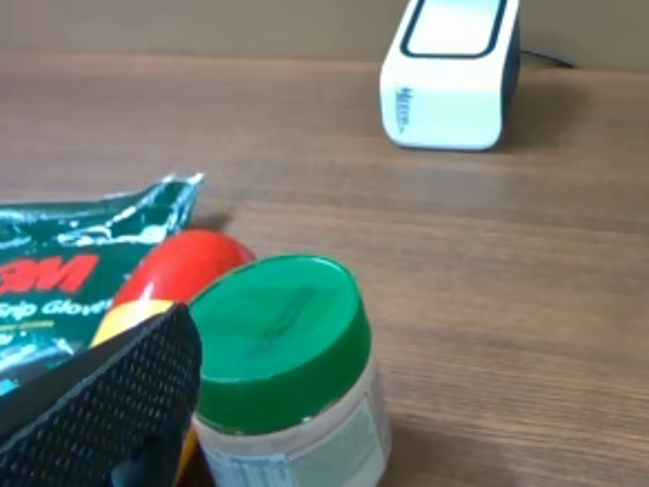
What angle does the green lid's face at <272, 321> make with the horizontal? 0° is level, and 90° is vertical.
5°.

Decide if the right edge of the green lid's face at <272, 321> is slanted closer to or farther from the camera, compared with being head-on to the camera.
Closer.

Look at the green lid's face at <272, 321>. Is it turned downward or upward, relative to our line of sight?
Up.

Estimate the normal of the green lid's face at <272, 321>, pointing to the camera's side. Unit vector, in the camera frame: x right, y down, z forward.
(-0.24, -0.76, -0.60)

